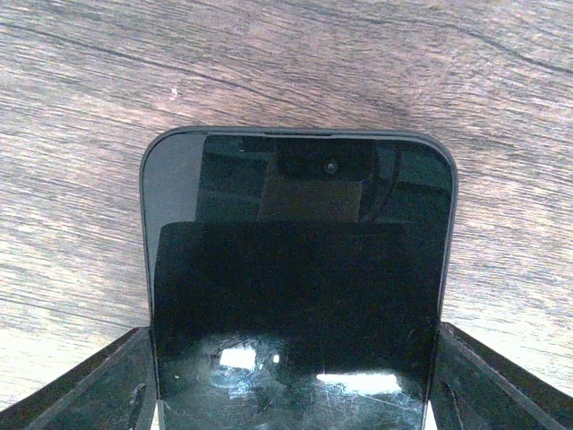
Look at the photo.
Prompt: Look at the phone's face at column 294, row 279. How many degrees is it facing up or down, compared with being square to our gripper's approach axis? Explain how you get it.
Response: Normal (right, down, forward): (-0.04, 0.19, -0.98)
Fingers: (0.01, -0.41, 0.91)
Result: up by 14°

